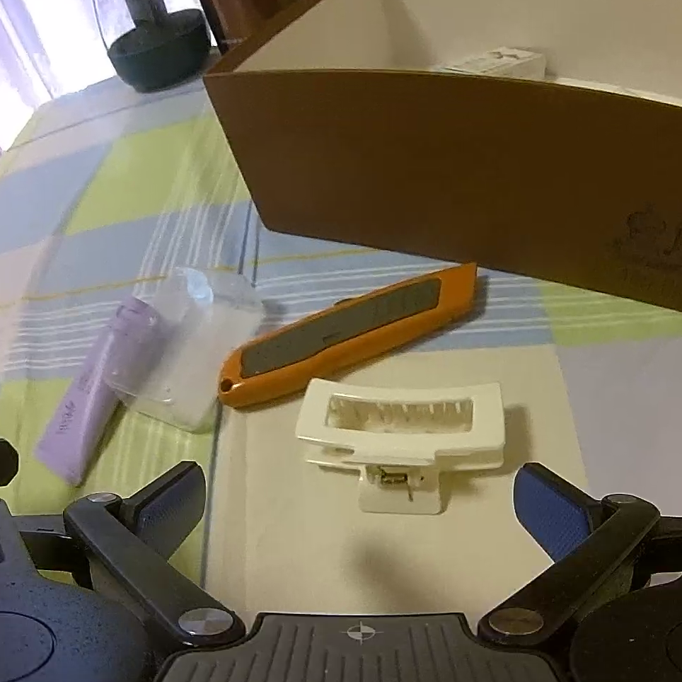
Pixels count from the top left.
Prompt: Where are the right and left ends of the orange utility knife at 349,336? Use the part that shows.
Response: 482,279 and 216,393

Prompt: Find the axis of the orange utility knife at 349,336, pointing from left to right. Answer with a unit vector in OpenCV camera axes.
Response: x=0.92, y=-0.39, z=0.06

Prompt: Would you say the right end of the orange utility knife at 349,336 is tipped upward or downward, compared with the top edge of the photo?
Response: Up.

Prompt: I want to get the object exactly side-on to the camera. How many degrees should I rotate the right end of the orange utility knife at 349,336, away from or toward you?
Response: Turn it 5° toward me.

